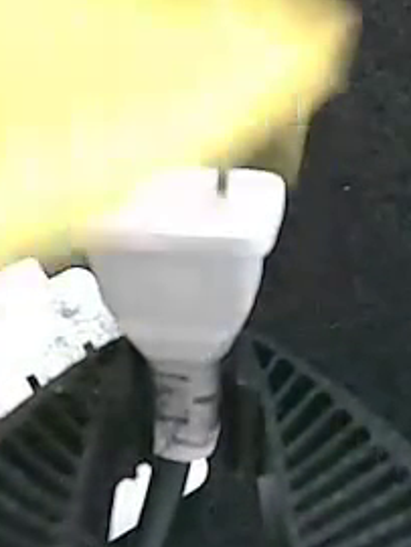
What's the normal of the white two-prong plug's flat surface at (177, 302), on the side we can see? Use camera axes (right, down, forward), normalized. [-0.11, 0.64, -0.76]
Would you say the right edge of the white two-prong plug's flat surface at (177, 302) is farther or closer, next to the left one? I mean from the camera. closer
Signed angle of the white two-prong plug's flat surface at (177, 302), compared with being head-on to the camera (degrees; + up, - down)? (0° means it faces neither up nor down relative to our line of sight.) -42
